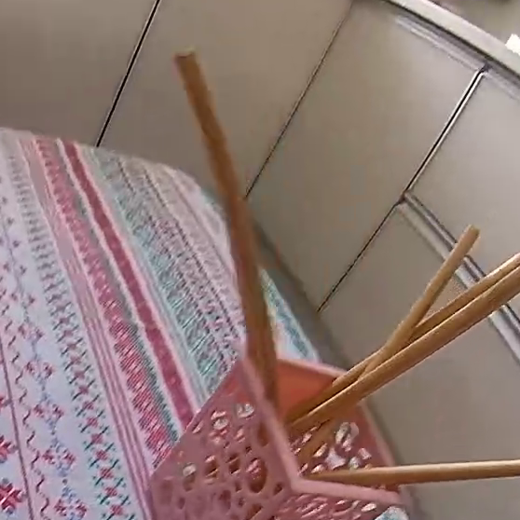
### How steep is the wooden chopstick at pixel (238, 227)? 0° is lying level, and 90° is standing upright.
47 degrees

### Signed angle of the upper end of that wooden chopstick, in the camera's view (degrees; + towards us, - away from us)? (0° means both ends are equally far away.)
20

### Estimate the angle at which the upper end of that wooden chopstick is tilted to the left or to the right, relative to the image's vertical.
left by 14 degrees

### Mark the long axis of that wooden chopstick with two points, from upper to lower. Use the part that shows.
(185, 52) and (270, 409)

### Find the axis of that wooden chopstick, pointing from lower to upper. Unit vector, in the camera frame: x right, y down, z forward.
[-0.15, -0.91, -0.37]

